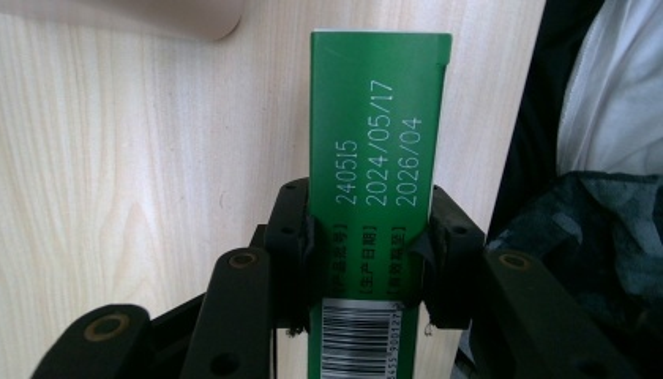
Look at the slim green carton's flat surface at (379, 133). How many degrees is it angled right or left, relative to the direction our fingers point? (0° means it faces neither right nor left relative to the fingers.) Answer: 3° left
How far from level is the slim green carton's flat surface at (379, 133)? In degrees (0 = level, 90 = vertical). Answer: 2°
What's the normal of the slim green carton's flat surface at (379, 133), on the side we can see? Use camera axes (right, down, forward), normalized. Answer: [-0.04, 0.26, -0.97]
